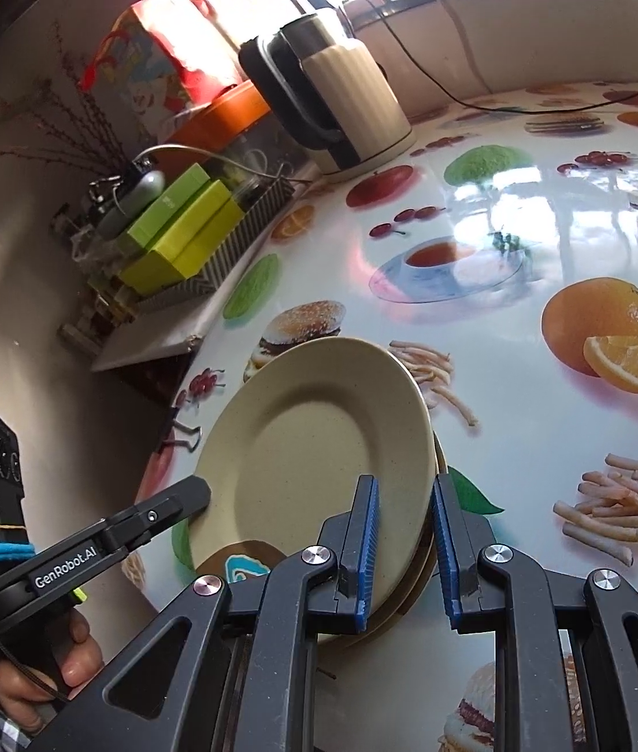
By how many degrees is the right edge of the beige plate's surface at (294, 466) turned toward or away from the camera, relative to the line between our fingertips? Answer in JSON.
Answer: {"direction": "toward", "degrees": 28}
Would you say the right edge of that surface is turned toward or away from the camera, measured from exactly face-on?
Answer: toward
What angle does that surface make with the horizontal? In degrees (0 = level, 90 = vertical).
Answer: 7 degrees
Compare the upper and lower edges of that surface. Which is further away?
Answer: upper
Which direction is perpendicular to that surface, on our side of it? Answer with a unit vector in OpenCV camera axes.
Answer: [-0.64, -0.40, -0.66]
